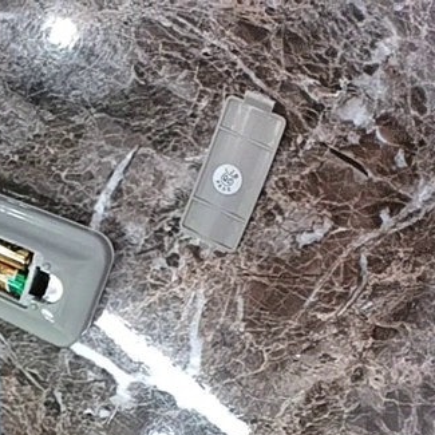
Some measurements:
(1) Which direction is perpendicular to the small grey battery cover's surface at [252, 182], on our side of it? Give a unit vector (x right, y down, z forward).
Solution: [-0.05, 0.05, -1.00]
